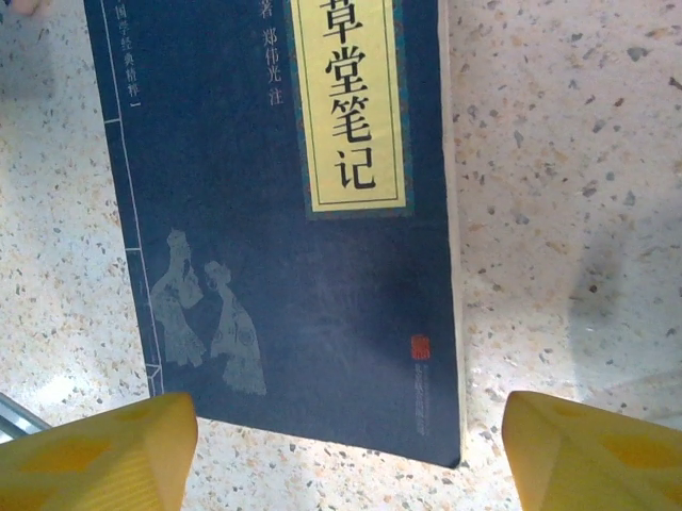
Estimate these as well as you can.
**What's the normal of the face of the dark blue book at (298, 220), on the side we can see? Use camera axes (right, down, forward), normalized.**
x=-0.43, y=0.18, z=-0.88

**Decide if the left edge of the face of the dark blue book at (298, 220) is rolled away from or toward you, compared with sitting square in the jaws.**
Away from me.

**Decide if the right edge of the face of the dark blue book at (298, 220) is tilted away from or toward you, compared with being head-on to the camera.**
Toward me.

